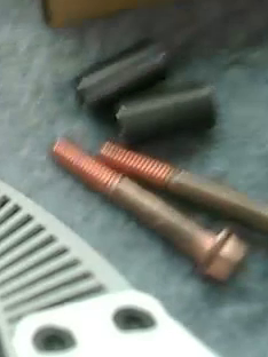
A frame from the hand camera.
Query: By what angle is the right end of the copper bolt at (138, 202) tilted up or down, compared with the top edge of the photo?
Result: 34 deg down.
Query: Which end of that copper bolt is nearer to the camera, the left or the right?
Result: Right.
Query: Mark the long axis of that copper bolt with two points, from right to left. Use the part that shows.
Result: (236, 269) and (54, 144)
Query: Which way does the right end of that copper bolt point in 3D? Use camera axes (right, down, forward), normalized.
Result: x=0.82, y=0.54, z=-0.18
